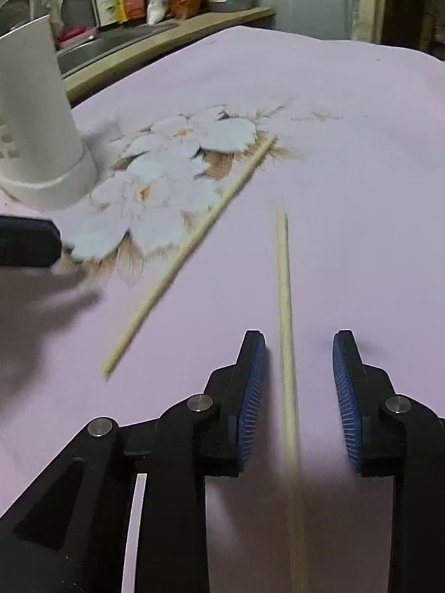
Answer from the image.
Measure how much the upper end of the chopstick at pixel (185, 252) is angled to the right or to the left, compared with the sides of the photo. 36° to the right.
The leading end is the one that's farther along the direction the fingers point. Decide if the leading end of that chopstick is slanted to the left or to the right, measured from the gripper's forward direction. To the right.
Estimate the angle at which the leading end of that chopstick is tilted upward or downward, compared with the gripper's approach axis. 36° upward.
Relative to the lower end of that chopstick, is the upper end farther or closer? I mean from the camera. Farther.
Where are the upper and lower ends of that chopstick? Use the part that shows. (277, 136) and (105, 374)
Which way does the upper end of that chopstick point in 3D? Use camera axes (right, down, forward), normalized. x=0.47, y=-0.78, z=0.41
